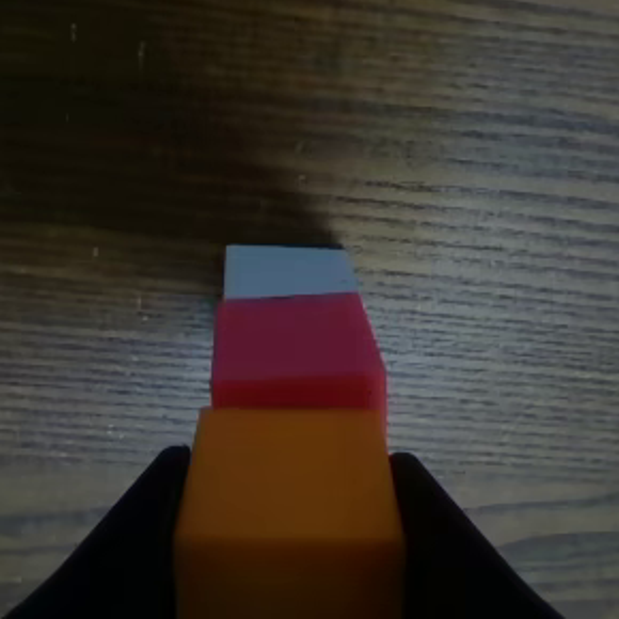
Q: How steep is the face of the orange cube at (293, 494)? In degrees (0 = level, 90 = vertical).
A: 85°
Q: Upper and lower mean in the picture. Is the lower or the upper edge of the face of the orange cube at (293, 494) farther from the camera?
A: upper
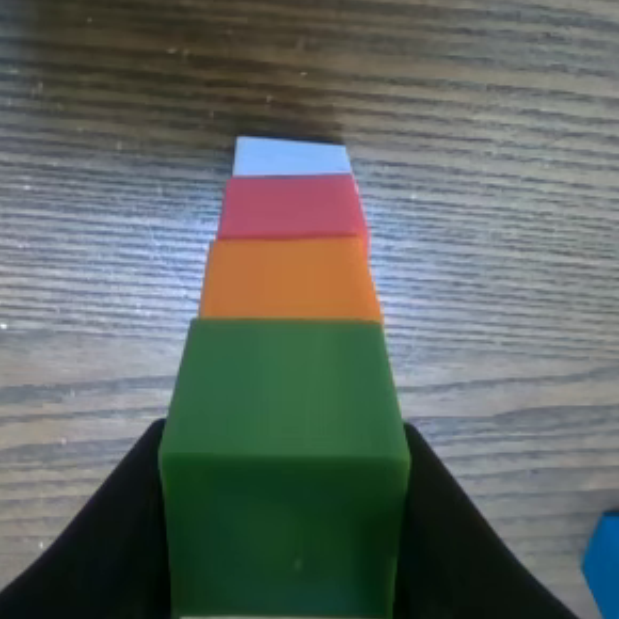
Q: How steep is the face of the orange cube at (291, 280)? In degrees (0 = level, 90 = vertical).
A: 83°
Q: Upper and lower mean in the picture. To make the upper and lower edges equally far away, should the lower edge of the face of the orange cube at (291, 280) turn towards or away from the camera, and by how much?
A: turn it 55° away from the camera
